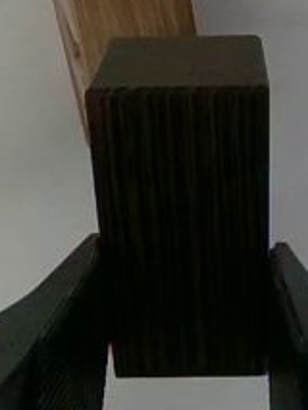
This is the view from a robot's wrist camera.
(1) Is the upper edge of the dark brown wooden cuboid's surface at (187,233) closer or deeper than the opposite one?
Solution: closer
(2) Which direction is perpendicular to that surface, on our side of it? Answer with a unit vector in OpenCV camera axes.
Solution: [-0.02, 0.46, -0.89]
